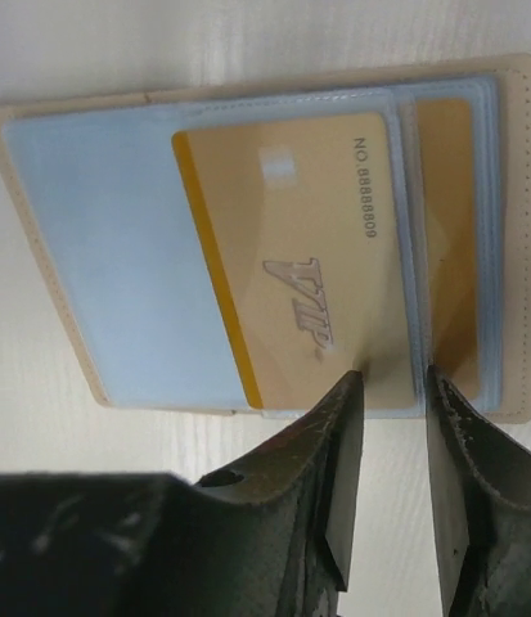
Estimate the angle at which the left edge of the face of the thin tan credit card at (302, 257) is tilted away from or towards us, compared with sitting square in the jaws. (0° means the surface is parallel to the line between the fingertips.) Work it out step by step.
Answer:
Normal (right, down, forward): (-0.40, 0.46, -0.80)
Line between the fingertips: (0.97, 0.01, -0.26)
Result: away from us by 10 degrees
